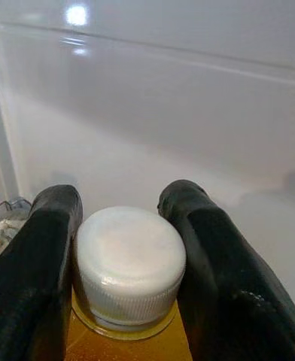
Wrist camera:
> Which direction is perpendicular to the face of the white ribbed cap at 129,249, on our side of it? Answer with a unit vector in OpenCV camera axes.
x=0.12, y=-0.78, z=-0.61
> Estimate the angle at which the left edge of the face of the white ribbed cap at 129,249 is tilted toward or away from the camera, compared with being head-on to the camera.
7° toward
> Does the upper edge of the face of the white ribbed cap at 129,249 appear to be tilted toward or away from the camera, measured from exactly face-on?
away
